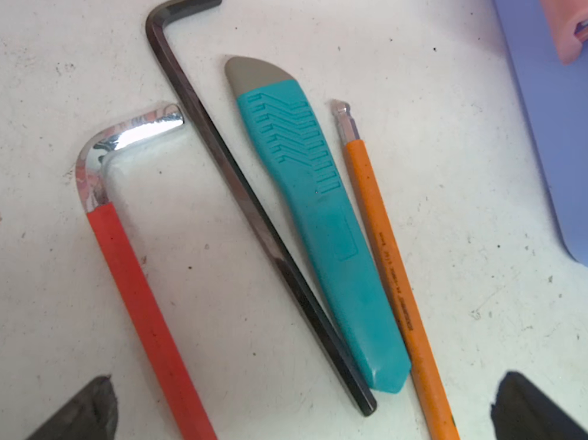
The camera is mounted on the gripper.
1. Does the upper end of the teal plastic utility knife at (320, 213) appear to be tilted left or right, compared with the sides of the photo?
left
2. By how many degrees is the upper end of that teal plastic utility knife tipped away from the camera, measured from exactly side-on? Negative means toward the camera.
2
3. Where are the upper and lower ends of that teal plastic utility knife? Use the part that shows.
(249, 49) and (398, 391)
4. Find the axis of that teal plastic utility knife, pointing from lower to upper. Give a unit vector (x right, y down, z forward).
[-0.41, -0.91, 0.05]
